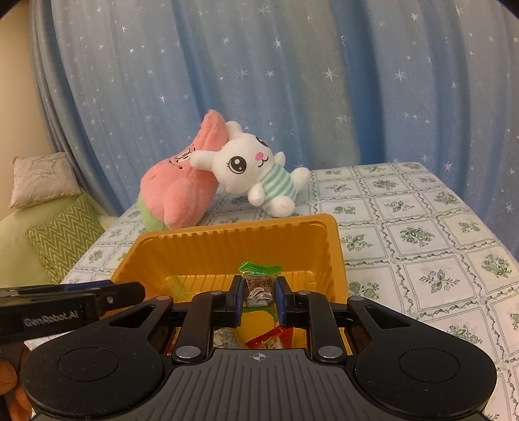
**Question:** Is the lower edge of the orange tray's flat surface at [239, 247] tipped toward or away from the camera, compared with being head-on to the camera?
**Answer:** away

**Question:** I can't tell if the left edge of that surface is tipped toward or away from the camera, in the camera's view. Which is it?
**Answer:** away

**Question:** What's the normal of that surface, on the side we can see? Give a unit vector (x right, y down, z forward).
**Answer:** x=-0.19, y=0.34, z=-0.92

